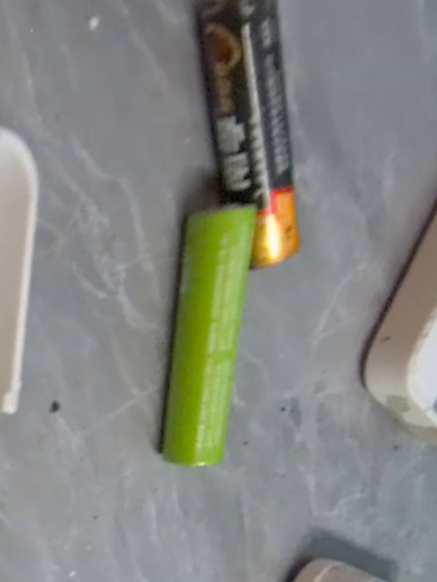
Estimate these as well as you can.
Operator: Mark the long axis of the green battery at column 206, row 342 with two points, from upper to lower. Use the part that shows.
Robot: column 224, row 207 and column 190, row 465
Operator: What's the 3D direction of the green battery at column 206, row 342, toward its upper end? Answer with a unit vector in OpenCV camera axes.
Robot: [0.03, -1.00, -0.09]
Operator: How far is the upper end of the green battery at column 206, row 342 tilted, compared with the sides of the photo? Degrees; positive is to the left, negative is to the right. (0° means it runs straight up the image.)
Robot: -7
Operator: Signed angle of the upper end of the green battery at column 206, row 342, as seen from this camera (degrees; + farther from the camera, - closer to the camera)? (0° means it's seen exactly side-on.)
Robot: -8
